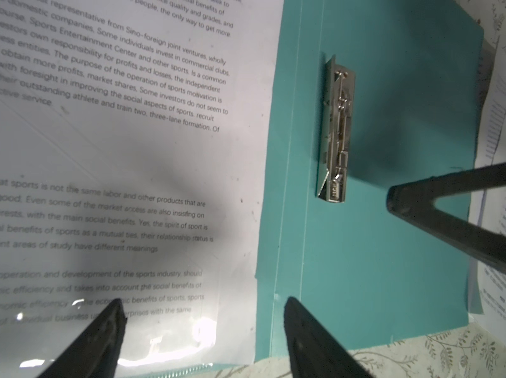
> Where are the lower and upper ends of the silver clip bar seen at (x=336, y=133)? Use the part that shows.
(x=330, y=202) and (x=343, y=53)
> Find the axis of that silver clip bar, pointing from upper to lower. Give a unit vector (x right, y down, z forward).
x=-0.11, y=0.99, z=-0.09
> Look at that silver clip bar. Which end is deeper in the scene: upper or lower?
the upper end
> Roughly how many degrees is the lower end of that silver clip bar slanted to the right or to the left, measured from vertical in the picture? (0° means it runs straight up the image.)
5 deg to the left
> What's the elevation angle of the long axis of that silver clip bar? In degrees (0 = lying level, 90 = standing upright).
1 deg
